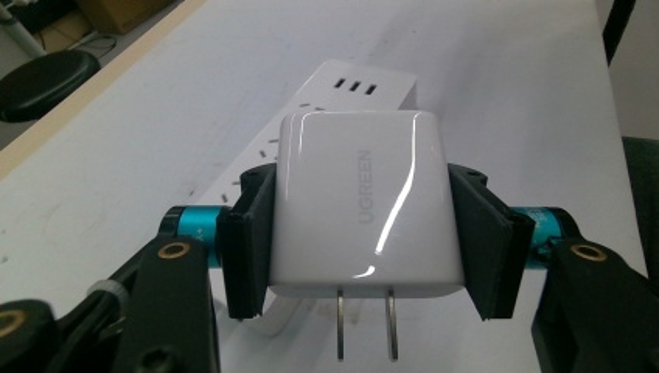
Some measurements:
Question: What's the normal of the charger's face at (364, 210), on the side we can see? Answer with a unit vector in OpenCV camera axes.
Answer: [-0.05, -0.41, -0.91]

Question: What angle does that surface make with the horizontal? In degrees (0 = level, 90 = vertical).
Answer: 16 degrees

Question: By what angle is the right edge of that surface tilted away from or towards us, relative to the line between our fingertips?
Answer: 3 degrees towards us

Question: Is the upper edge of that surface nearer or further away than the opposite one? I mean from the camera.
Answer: Further away

